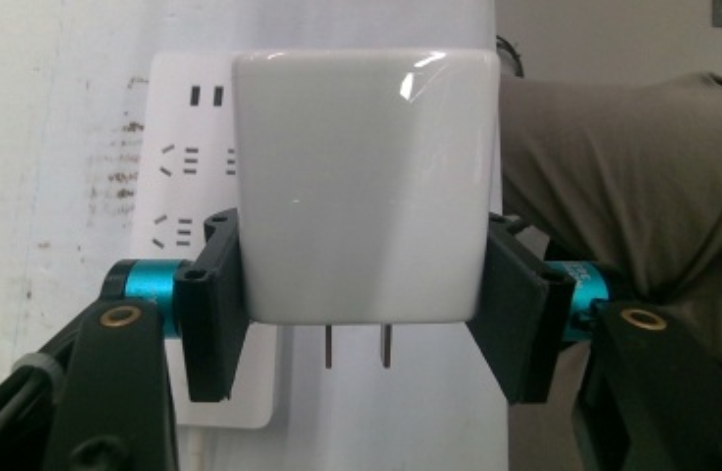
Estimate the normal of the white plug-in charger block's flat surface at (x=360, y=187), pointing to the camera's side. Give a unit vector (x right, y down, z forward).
x=0.06, y=0.24, z=-0.97
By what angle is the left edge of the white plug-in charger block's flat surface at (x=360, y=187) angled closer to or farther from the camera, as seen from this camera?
4 degrees closer to the camera.
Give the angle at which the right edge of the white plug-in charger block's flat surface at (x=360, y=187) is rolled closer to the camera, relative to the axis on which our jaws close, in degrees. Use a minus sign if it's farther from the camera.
2
